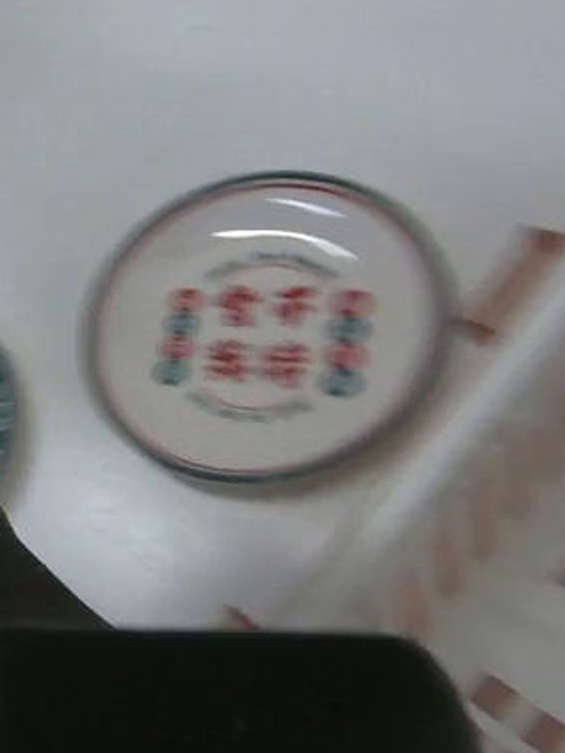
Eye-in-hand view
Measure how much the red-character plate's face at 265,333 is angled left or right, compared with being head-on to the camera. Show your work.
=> Normal (right, down, forward): (-0.14, -0.40, -0.91)
Result: Left by 11°
